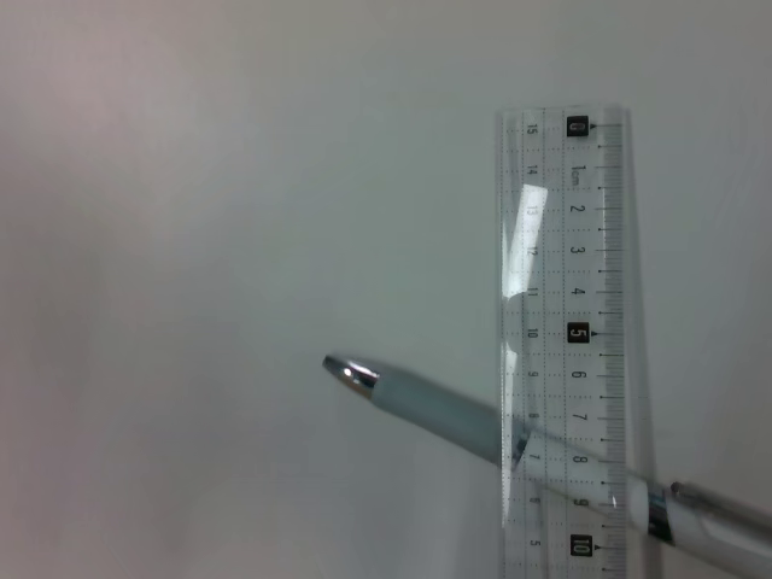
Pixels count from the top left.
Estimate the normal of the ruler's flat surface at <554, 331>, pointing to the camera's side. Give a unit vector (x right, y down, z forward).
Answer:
(-0.28, 0.02, -0.96)
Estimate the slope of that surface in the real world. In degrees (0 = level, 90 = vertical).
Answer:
3 deg
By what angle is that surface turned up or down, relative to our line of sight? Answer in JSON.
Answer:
{"direction": "down", "degrees": 4}
